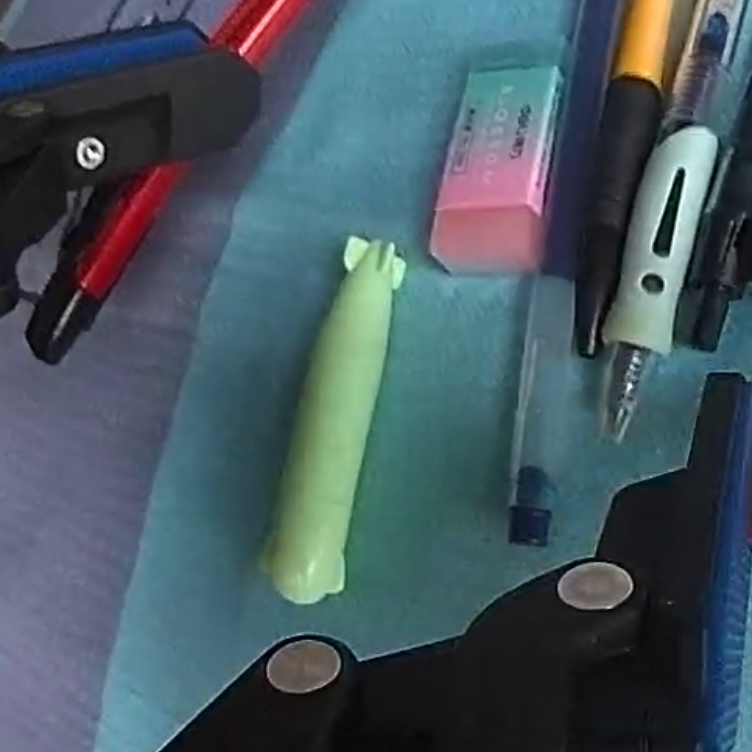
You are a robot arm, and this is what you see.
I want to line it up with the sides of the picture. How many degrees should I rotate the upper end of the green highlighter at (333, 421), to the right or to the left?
turn it 13 degrees left
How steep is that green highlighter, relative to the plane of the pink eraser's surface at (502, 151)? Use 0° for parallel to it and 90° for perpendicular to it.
1 degree
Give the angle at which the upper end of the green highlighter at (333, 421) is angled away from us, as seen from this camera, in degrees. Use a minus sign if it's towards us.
10
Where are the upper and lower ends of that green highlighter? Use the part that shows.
(380, 240) and (297, 604)
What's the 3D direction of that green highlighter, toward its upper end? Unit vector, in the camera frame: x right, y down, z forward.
[0.25, -0.94, 0.23]
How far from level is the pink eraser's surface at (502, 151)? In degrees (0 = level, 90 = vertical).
2 degrees
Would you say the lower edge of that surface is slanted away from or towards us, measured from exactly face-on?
towards
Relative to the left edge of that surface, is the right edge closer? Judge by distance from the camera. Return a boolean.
true
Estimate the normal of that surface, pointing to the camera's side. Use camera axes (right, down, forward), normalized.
[-0.51, -0.35, -0.78]
